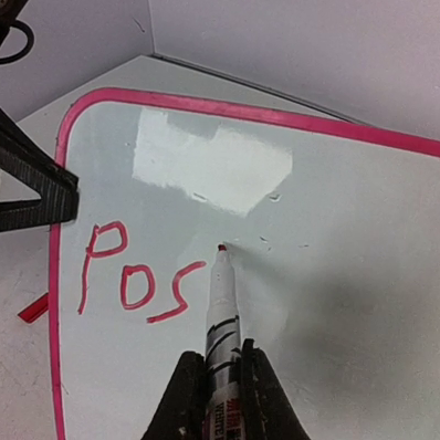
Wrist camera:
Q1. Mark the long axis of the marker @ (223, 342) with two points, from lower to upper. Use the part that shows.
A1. (224, 439) and (222, 244)

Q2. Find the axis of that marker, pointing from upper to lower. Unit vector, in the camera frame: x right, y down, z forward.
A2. (0.00, 0.45, -0.89)

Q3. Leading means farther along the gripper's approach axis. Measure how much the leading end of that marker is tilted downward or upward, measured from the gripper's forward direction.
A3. 6° downward

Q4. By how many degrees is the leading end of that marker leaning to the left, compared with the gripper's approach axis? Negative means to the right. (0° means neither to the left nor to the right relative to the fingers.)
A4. 0

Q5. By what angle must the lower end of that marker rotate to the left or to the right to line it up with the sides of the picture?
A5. Turn it 1° to the left

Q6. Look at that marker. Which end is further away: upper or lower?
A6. The upper end

